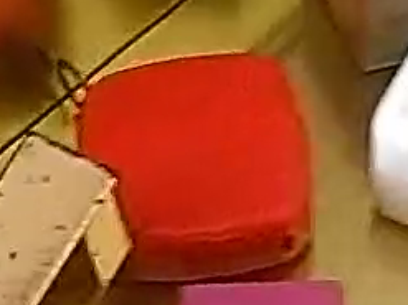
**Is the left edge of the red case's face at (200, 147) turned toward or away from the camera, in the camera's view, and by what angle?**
Away by 7 deg

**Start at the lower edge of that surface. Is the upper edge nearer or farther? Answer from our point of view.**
Farther

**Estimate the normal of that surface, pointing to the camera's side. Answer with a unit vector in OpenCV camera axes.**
[-0.09, -0.56, -0.82]

